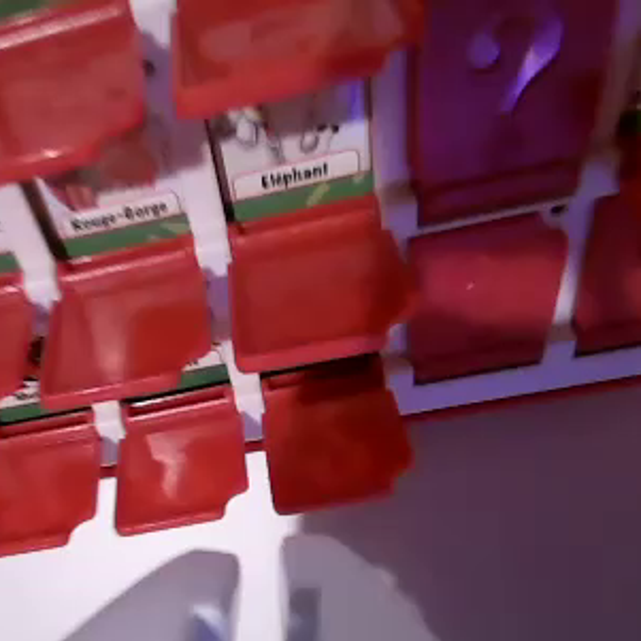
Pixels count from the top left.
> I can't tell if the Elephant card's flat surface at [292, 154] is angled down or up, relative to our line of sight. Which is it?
Down
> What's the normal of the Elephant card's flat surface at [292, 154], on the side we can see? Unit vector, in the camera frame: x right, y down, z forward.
x=0.13, y=0.67, z=-0.73
